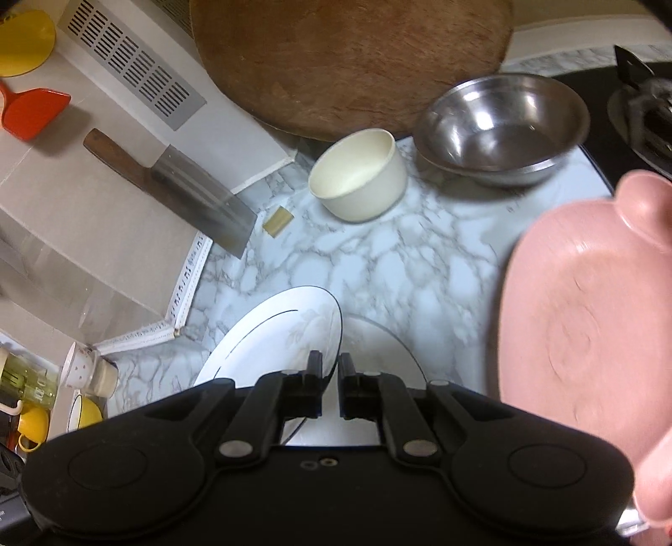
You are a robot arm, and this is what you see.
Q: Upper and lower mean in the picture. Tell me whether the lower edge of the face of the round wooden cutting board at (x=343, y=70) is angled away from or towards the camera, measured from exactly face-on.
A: Away from the camera.
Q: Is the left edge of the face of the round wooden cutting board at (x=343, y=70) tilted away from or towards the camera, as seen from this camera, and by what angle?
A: Towards the camera by 4 degrees.
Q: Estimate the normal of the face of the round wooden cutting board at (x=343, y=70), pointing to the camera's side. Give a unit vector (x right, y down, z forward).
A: x=0.04, y=0.82, z=-0.57
